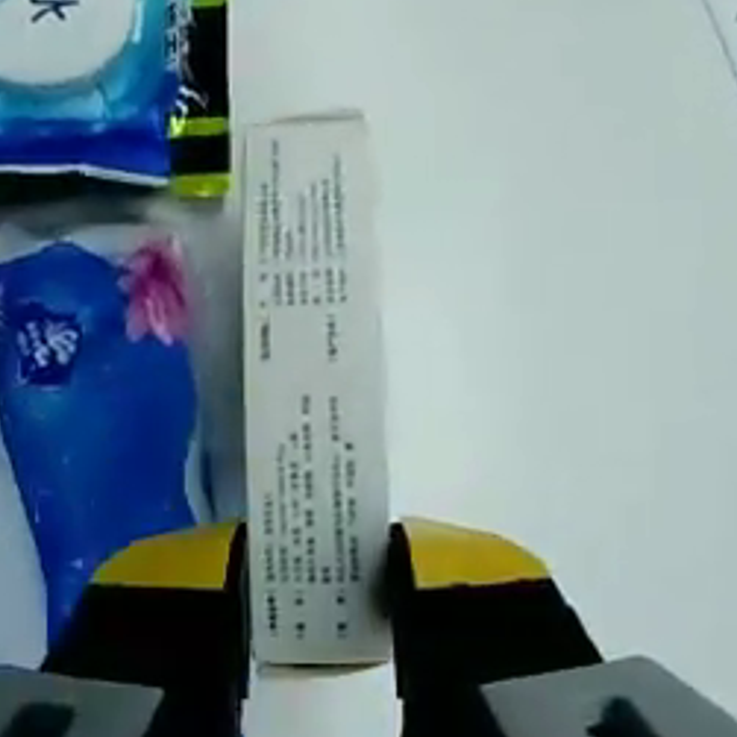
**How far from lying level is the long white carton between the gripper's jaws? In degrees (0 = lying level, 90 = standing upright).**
5 deg.

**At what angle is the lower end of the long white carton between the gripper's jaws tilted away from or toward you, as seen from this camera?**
8 deg toward.

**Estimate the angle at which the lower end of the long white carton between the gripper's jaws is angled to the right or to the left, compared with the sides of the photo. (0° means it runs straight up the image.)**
0 deg.

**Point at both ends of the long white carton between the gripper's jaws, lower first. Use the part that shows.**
(316, 669) and (317, 113)

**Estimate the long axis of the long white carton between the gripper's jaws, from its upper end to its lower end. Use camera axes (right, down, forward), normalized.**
x=0.02, y=0.99, z=-0.15

